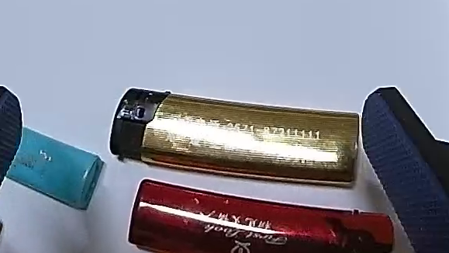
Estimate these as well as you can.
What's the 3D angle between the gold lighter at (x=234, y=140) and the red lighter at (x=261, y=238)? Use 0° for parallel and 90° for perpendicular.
2 degrees.
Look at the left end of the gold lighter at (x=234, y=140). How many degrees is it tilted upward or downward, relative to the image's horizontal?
Up by 7 degrees.
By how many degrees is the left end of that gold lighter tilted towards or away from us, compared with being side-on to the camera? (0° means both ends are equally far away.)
Away by 5 degrees.
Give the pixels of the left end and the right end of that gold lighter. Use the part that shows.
(x=112, y=121) and (x=357, y=151)
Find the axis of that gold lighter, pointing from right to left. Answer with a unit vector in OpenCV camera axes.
x=-0.99, y=-0.13, z=0.11
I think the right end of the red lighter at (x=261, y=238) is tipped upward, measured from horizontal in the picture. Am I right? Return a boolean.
False
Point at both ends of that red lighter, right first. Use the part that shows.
(x=392, y=250) and (x=132, y=212)
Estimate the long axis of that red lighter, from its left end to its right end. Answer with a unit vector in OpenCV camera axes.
x=0.98, y=0.16, z=-0.12
